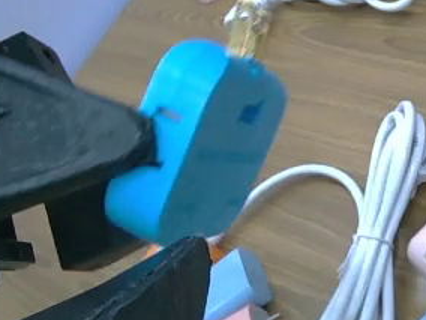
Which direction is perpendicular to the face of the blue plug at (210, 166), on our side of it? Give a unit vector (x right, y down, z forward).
x=0.78, y=0.40, z=-0.48

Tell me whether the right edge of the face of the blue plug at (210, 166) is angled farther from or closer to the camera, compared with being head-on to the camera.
farther

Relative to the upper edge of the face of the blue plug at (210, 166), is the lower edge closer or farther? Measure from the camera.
farther

